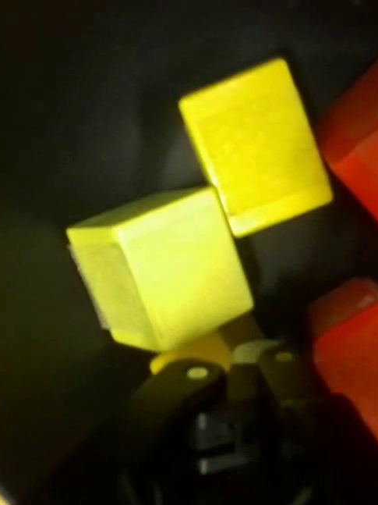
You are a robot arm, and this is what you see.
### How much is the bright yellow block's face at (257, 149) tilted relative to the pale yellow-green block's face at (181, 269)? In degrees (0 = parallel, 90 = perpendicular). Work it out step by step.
Normal (right, down, forward): (-0.03, 0.18, -0.98)
Other normal: (0.34, 0.10, -0.94)
Result: 22 degrees

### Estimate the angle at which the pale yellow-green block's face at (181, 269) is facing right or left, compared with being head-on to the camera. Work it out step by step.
Normal (right, down, forward): (0.34, 0.10, -0.94)
Result: 19 degrees right

